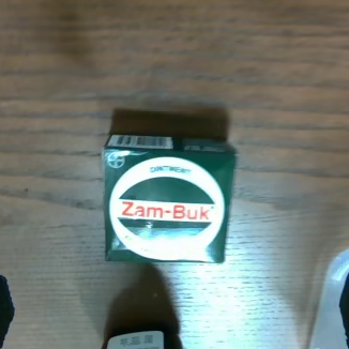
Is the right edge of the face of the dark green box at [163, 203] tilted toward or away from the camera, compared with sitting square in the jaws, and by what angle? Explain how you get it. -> Normal (right, down, forward): [0.01, 0.34, -0.94]
Line between the fingertips: [1.00, 0.01, 0.02]
Result: 0°
